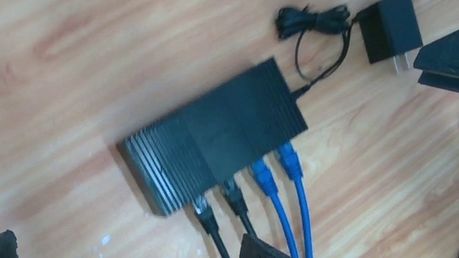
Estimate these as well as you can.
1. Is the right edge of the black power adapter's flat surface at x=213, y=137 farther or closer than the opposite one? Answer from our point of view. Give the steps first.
Normal (right, down, forward): [0.43, -0.13, -0.89]
Result: farther
